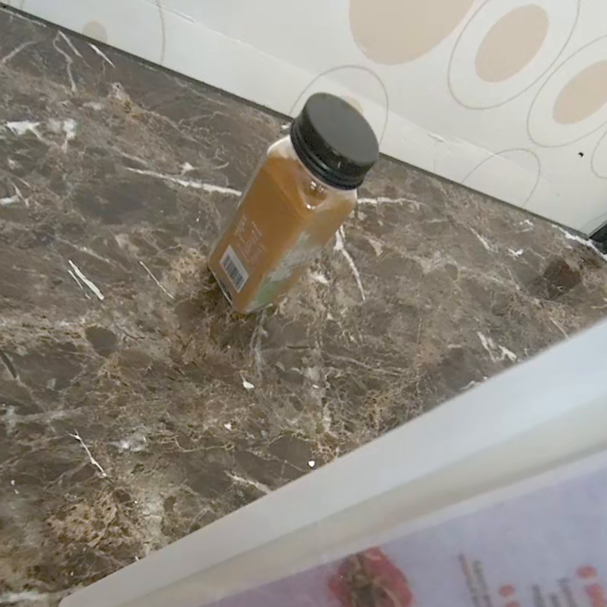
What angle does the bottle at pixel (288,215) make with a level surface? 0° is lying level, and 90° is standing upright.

86 degrees

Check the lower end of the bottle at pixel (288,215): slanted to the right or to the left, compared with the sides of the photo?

left

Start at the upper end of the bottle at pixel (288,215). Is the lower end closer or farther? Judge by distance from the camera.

farther

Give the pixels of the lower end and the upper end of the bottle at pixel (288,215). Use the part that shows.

(229,305) and (358,111)

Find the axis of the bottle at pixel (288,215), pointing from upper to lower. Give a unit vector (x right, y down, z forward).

[-0.55, 0.61, 0.56]

